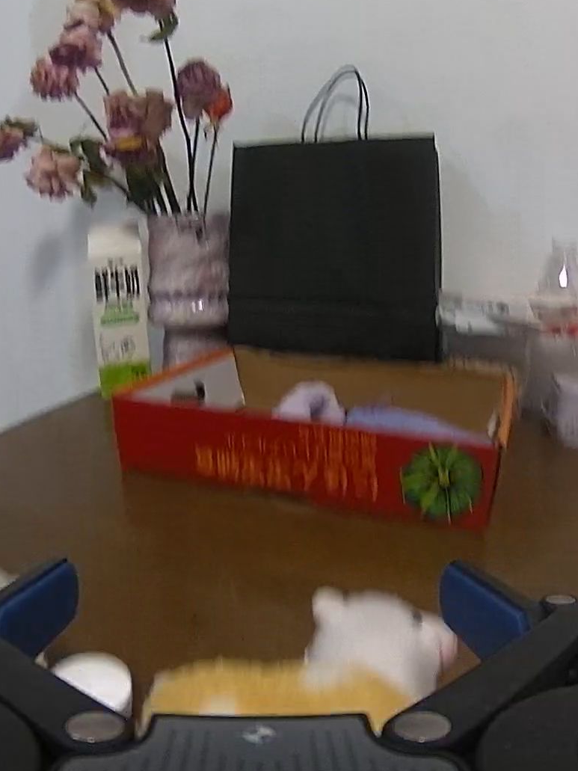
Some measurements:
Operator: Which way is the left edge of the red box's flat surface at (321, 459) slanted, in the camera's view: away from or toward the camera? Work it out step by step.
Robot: Normal (right, down, forward): [-0.39, 0.27, -0.88]
Result: away
